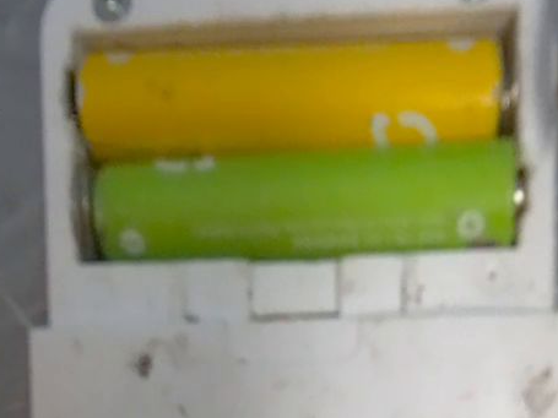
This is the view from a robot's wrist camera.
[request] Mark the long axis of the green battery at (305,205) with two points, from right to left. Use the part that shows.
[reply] (520,192) and (91,217)
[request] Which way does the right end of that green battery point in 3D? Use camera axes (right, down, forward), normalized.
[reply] (0.99, -0.06, -0.14)
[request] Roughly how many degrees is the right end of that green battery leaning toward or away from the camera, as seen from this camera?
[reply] toward by 7°
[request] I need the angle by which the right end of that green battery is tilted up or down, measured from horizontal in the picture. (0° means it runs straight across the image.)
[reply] up by 3°
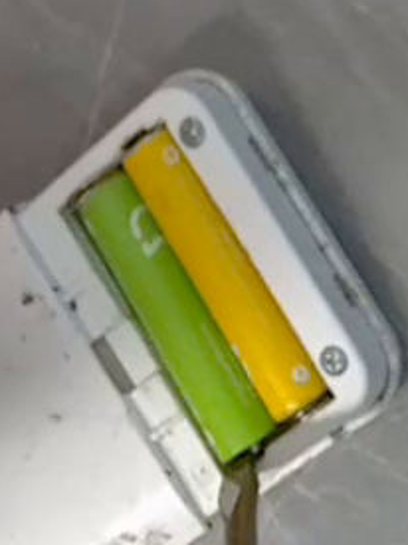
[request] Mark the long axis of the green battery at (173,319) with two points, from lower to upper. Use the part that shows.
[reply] (254,449) and (90,186)
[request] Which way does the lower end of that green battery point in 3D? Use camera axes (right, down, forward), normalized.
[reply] (0.55, 0.82, -0.14)
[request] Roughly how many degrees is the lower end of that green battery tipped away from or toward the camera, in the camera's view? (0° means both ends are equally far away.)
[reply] toward by 8°
